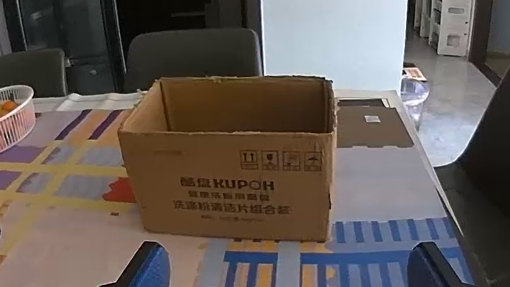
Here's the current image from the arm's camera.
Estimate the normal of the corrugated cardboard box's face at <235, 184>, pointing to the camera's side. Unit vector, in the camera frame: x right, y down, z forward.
(-0.14, 0.54, -0.83)
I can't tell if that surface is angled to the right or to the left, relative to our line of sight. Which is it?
left
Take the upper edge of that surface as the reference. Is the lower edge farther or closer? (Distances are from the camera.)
farther
